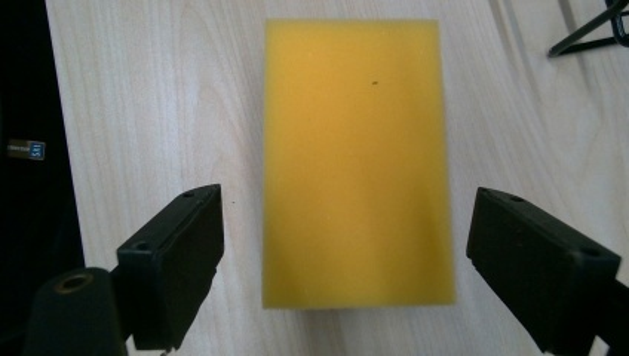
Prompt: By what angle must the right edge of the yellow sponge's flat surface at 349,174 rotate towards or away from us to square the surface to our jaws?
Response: 0 degrees.

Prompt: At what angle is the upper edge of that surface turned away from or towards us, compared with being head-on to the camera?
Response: Away from us by 7 degrees.

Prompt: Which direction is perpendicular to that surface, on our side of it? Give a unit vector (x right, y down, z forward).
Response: x=0.01, y=-0.11, z=-0.99

